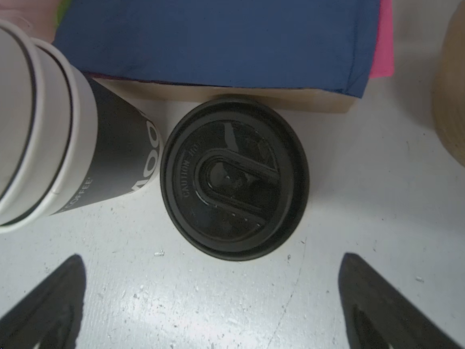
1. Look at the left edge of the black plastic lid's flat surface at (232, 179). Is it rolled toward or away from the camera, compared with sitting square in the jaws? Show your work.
Normal (right, down, forward): [-0.12, -0.07, -0.99]
Line between the fingertips: [0.99, -0.01, 0.15]
Result: Away from the camera
